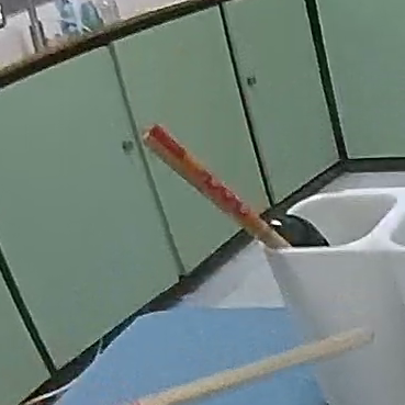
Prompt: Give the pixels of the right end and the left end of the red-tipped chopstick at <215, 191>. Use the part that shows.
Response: <286, 251> and <146, 130>

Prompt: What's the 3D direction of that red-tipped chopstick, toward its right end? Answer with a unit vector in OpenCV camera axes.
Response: (0.74, 0.60, 0.31)

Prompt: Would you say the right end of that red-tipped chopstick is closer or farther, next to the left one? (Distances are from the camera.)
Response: farther

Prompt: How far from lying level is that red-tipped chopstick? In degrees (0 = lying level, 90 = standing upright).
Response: 59°

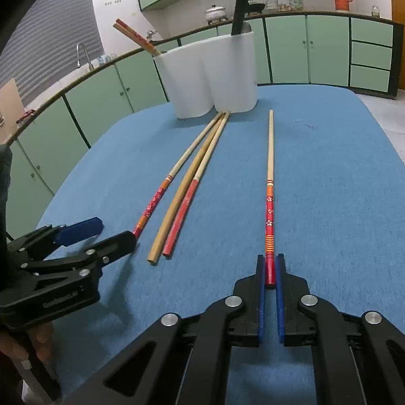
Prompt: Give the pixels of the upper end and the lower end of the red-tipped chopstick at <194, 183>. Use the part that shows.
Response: <230, 112> and <165, 258>

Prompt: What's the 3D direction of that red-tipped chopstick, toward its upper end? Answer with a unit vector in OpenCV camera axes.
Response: (0.28, -0.75, 0.59)

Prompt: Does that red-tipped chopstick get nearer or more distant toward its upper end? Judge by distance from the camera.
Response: more distant

